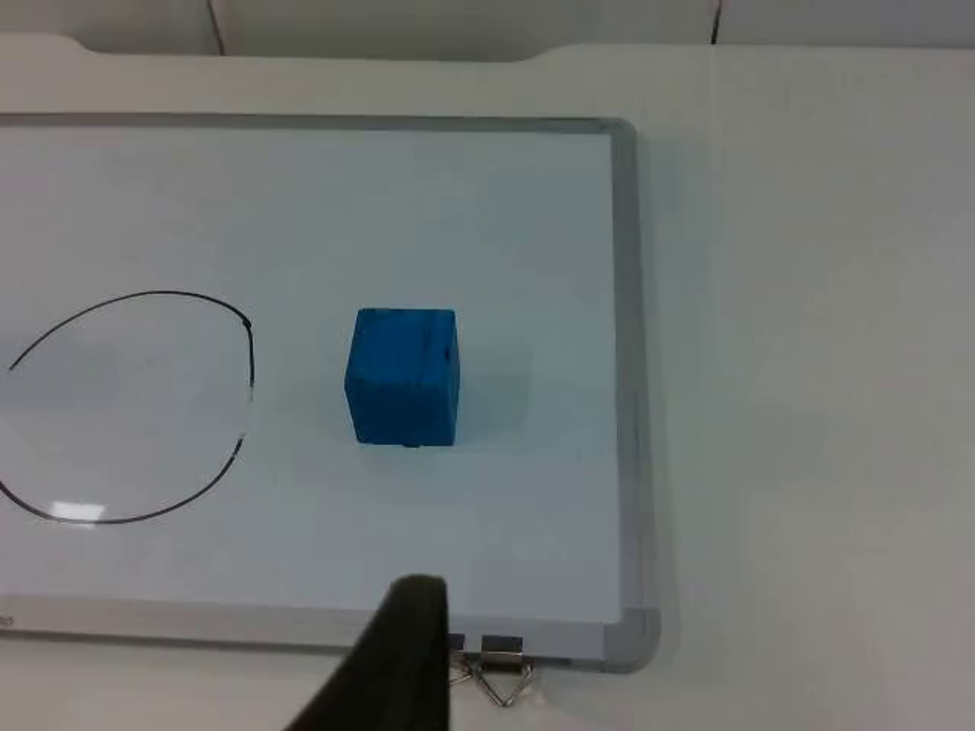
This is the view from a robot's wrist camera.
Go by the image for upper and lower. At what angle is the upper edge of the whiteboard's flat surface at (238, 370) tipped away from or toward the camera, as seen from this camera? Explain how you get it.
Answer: Normal (right, down, forward): (-0.05, -0.66, -0.75)
Result: Away by 42°.
